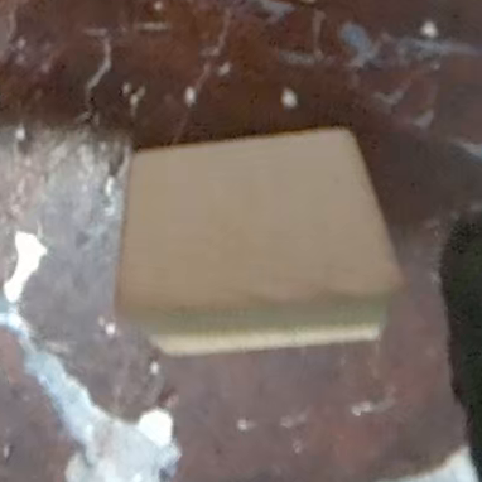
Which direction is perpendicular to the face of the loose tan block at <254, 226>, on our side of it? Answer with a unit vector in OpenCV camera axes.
[-0.09, -0.76, -0.64]
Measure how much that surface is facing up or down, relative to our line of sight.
up by 51 degrees
